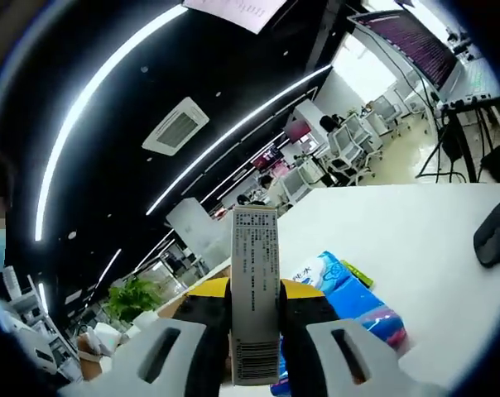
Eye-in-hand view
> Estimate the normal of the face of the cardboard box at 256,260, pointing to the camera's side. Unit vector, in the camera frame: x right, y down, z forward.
x=0.16, y=-0.46, z=-0.87
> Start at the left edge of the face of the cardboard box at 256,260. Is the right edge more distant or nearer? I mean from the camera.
more distant
